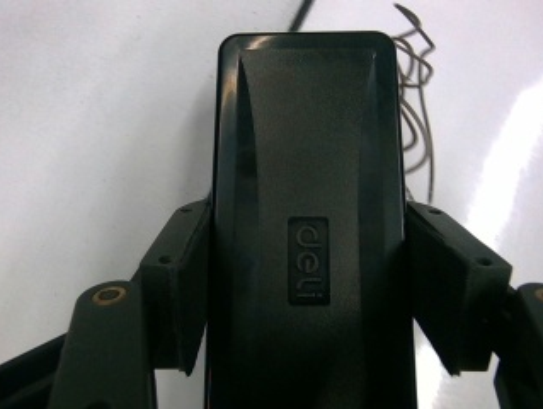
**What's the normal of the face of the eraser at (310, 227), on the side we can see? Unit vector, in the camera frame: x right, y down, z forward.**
x=-0.03, y=-0.17, z=-0.99

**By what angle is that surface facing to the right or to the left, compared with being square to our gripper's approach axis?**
1° to the left

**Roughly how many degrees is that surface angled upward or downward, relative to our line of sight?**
6° upward

